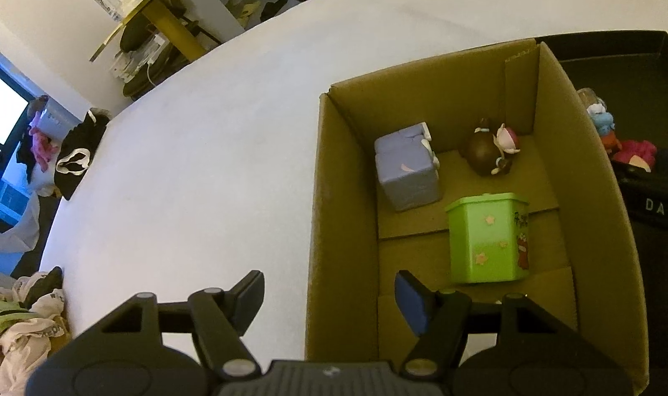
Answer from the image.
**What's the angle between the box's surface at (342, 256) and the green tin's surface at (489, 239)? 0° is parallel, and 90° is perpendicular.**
88 degrees

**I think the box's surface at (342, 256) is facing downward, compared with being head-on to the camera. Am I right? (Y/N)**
N

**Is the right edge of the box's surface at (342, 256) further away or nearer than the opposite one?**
further away

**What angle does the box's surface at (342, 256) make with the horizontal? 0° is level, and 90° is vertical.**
88 degrees

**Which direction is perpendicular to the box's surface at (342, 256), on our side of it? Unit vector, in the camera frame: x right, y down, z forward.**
[0.88, -0.19, -0.43]

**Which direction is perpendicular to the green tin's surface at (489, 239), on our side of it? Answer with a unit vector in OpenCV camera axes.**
[-0.49, -0.19, -0.85]

